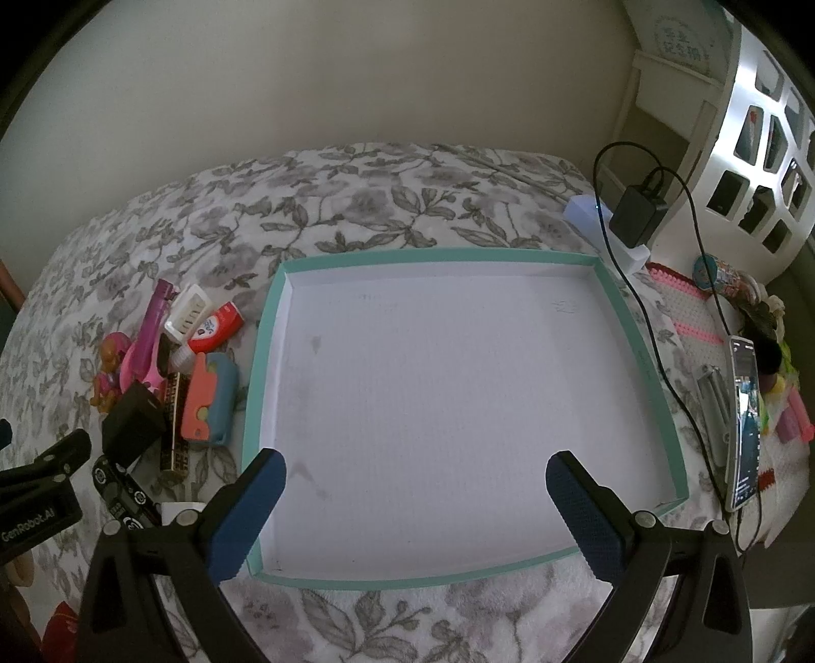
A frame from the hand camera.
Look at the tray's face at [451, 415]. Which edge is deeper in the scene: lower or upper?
the upper edge

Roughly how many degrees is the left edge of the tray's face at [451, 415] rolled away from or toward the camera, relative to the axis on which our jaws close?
1° toward the camera

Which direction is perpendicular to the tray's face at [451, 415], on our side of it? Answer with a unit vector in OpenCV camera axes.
(0.01, -0.55, -0.83)

